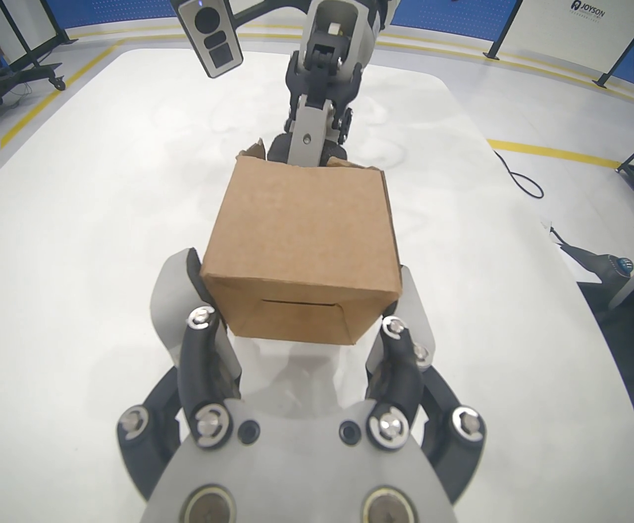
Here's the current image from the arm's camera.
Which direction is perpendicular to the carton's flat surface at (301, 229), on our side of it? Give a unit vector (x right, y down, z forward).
(0.09, -0.55, -0.83)

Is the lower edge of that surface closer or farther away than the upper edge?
closer

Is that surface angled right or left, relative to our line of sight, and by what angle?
3° right

